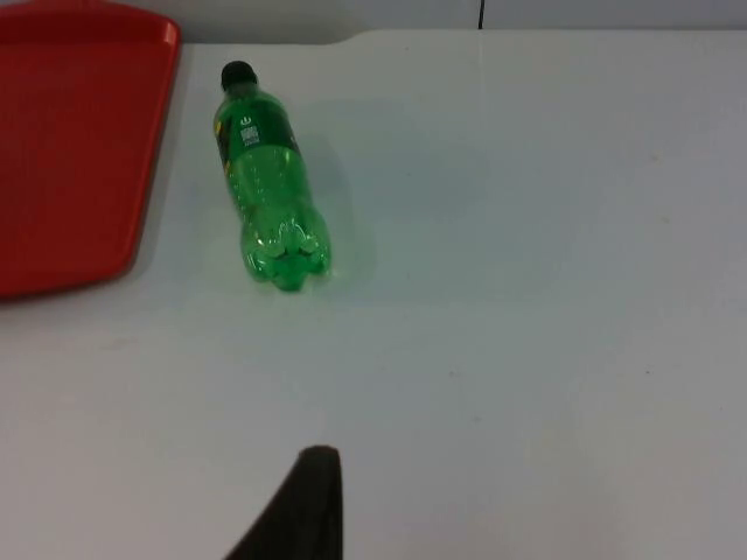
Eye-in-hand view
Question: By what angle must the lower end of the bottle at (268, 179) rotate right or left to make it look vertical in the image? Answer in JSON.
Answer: {"turn": "left", "degrees": 16}

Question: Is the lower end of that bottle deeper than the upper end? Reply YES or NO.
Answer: NO

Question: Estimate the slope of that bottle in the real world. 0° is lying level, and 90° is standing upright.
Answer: 8 deg

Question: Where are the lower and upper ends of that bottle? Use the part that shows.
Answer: (299, 289) and (234, 61)

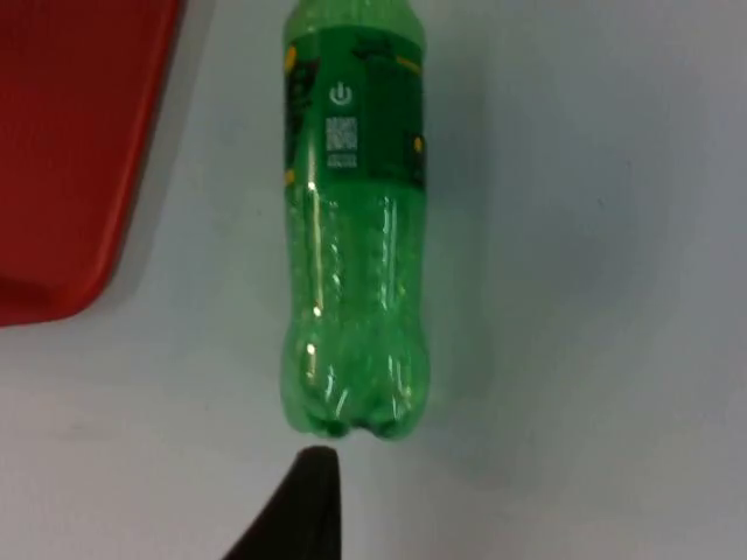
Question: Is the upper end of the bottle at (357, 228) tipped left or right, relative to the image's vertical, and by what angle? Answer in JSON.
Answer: {"direction": "right", "degrees": 1}

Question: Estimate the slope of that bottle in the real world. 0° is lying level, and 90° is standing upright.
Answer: 8 deg

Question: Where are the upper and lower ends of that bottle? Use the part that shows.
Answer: (360, 0) and (353, 439)

